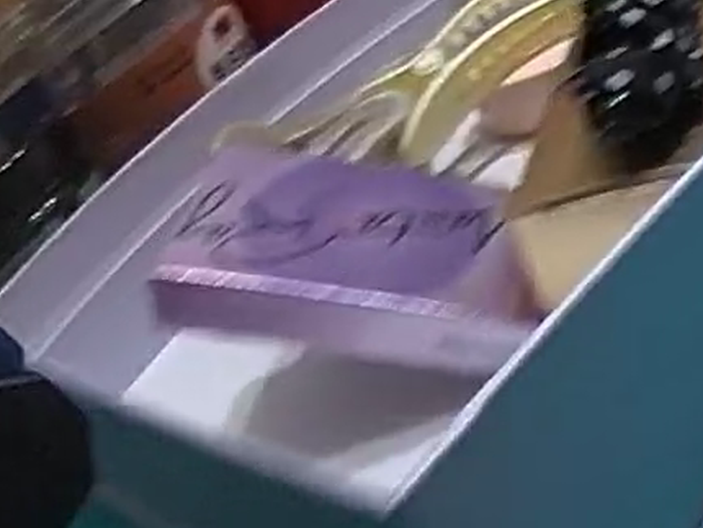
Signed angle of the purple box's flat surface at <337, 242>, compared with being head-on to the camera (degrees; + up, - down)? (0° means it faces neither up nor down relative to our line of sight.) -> 51
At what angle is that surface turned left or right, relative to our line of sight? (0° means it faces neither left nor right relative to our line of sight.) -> 1 degree left.
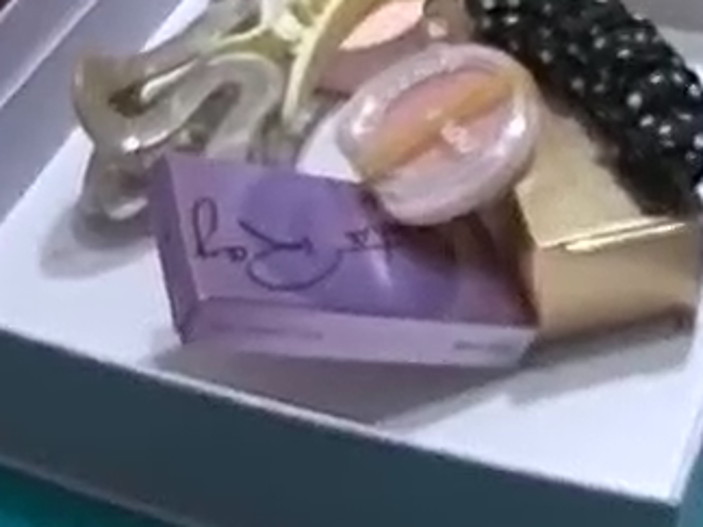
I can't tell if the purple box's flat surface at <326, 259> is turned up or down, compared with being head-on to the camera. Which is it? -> Up.
